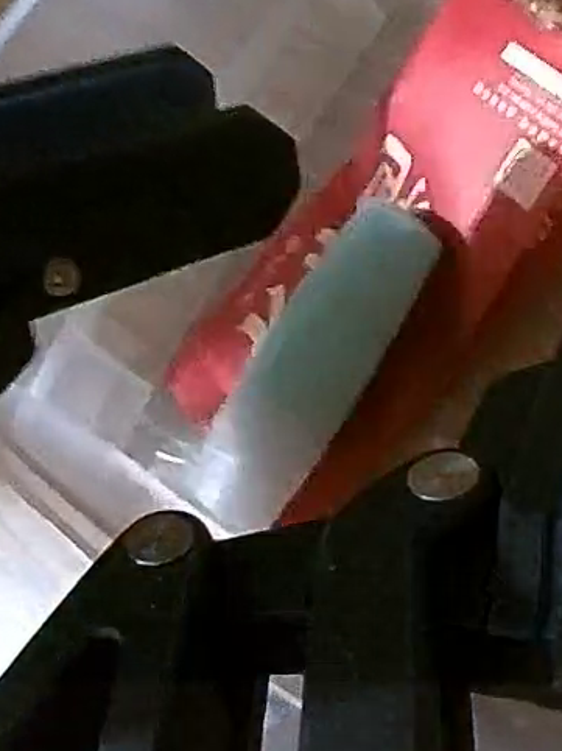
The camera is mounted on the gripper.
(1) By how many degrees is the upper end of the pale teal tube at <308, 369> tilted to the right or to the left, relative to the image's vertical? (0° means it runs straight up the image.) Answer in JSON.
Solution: {"direction": "right", "degrees": 32}
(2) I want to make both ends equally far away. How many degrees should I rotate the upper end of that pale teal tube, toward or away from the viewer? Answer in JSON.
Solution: {"turn": "away", "degrees": 5}
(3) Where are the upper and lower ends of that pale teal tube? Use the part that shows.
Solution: <411, 212> and <211, 528>
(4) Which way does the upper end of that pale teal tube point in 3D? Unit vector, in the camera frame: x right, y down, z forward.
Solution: [0.56, -0.83, -0.10]
